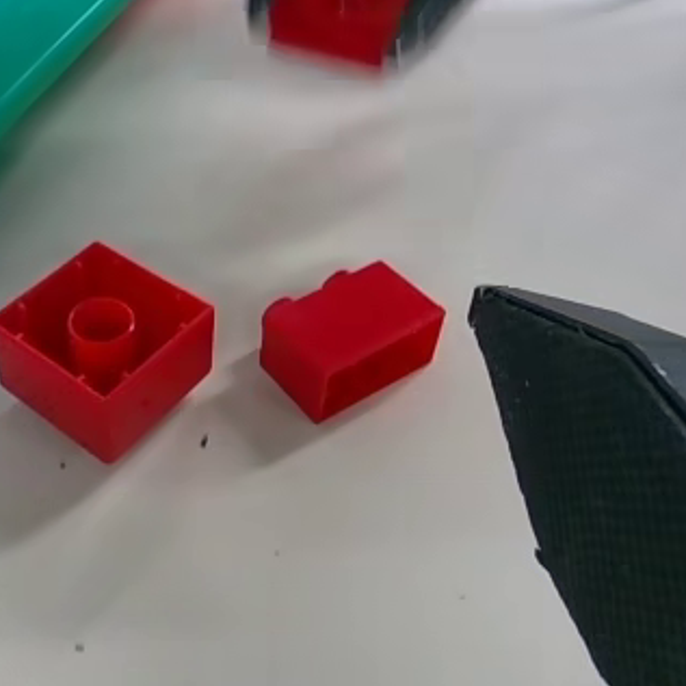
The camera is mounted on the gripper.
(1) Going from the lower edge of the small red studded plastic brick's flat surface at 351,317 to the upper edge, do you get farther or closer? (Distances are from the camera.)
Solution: farther
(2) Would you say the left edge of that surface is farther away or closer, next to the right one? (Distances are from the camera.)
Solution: closer
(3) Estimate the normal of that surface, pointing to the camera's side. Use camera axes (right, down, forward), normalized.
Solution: x=0.11, y=-0.66, z=-0.74
